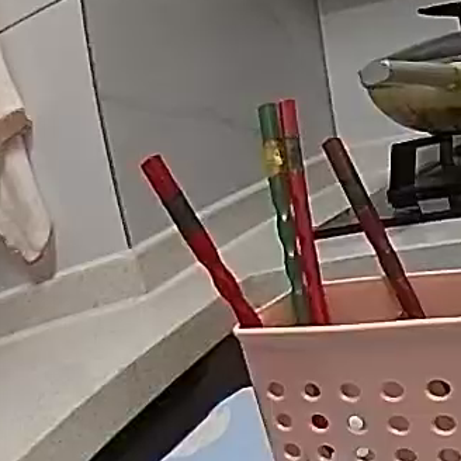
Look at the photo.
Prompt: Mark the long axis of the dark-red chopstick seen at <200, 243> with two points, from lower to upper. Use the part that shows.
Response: <255, 330> and <147, 156>

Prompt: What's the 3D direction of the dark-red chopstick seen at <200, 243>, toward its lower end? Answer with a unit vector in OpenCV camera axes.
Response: x=0.54, y=0.84, z=0.03

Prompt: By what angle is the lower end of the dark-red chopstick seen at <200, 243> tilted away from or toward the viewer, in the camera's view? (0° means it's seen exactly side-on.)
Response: 1 deg away from the viewer

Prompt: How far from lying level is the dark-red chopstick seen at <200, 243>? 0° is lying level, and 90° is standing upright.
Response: 71 deg

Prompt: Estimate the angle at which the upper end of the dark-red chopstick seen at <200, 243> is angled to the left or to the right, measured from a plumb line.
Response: 18 deg to the left

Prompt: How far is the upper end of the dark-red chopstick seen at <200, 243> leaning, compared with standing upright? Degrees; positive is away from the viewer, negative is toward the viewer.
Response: 8

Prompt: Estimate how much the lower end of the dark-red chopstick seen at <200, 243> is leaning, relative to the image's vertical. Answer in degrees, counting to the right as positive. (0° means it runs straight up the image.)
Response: 32

